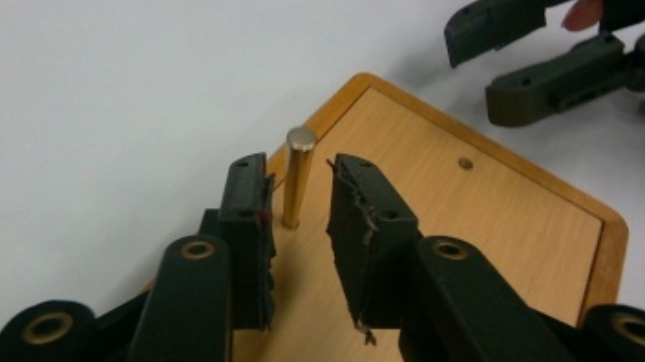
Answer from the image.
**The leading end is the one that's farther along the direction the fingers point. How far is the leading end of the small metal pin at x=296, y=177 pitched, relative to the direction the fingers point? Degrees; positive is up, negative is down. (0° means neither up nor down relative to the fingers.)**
-55

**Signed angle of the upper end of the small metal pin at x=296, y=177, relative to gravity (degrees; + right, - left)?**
-5

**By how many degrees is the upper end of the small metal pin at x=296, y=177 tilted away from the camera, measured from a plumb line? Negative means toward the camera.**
2

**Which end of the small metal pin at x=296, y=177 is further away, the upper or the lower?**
the lower end

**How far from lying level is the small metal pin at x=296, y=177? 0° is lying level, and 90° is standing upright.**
85°

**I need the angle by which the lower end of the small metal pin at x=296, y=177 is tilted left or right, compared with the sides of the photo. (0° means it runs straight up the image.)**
left by 8°

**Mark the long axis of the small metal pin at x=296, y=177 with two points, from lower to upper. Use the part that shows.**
x=289, y=227 and x=304, y=127

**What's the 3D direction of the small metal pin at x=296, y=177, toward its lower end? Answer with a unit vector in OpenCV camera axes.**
x=-0.14, y=0.60, z=0.79

